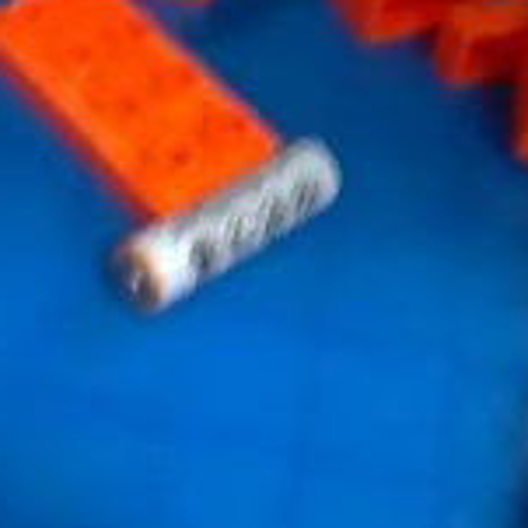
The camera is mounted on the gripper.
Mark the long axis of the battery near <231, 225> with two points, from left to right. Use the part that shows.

<125, 288> and <337, 162>

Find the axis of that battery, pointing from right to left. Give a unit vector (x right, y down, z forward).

[-0.70, 0.44, -0.56]

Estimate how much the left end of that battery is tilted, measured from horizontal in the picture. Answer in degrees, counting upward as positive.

-31

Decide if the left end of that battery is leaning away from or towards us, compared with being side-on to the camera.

towards

